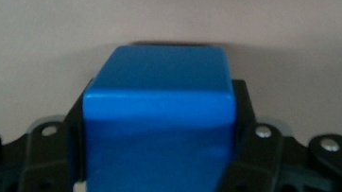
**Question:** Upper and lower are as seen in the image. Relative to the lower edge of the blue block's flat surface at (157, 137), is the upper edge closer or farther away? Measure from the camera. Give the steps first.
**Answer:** Normal (right, down, forward): [-0.06, 0.42, -0.91]
Result: closer

